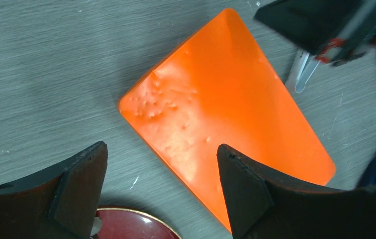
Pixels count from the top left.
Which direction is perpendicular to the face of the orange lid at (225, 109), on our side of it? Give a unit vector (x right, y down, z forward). (0.36, 0.10, -0.93)
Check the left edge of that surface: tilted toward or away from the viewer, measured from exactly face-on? toward
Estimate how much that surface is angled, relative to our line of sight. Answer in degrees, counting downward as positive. 4
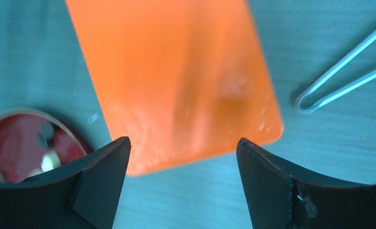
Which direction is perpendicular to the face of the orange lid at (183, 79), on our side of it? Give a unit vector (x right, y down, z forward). (-0.26, 0.09, -0.96)
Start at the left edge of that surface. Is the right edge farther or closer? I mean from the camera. closer
